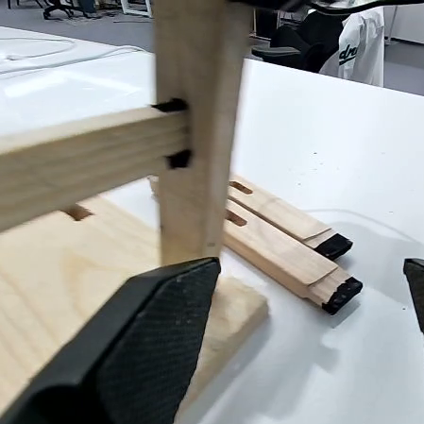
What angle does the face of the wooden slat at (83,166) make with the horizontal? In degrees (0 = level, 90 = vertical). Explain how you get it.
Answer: Normal (right, down, forward): (0.68, 0.37, -0.63)
Up: (-0.13, -0.78, -0.61)
Result: 90 degrees
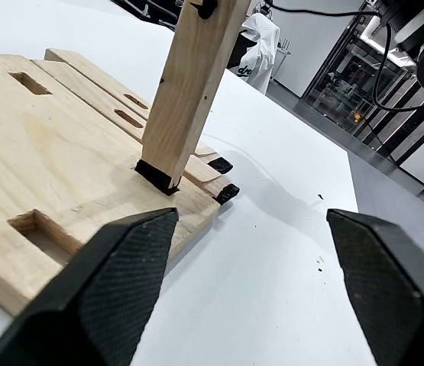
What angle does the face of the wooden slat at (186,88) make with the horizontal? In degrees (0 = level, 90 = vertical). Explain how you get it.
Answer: Normal (right, down, forward): (-0.31, 0.23, -0.92)
Up: (0.39, -0.73, -0.57)
Result: 76 degrees
